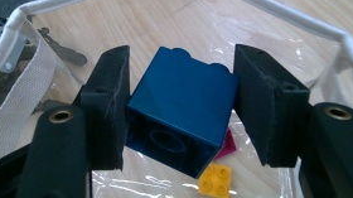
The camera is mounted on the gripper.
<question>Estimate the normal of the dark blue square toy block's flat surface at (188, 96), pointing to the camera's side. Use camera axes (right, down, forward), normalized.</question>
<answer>x=0.17, y=-0.52, z=-0.84</answer>
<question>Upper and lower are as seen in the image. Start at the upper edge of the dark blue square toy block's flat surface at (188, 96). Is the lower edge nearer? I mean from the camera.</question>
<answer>yes</answer>
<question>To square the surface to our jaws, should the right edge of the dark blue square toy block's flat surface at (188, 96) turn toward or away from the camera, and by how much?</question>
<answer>turn it 6 degrees toward the camera</answer>
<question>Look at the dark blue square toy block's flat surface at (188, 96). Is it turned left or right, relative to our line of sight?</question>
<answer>right</answer>
